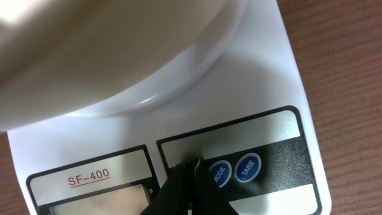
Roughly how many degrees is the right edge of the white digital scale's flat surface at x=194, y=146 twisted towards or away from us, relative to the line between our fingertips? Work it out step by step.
Normal (right, down, forward): x=-0.08, y=0.08, z=-0.99
Line between the fingertips: x=1.00, y=0.01, z=-0.01
Result: 4 degrees towards us
